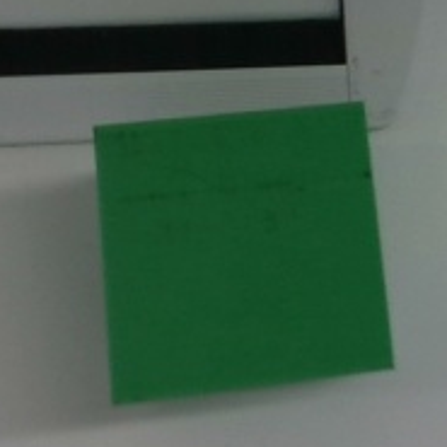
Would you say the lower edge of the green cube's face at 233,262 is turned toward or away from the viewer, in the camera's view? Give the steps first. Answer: Normal (right, down, forward): [-0.04, -0.19, -0.98]
Result: Toward.
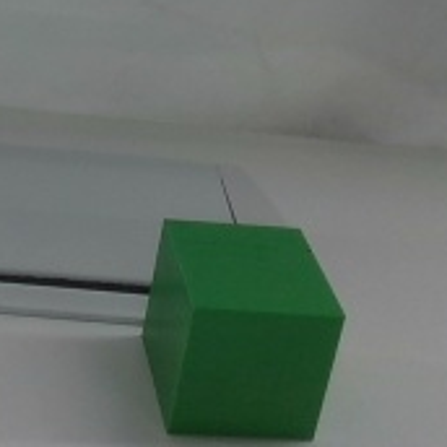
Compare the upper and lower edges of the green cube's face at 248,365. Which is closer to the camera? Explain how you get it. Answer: Normal (right, down, forward): [0.13, 0.62, -0.78]
Result: Upper.
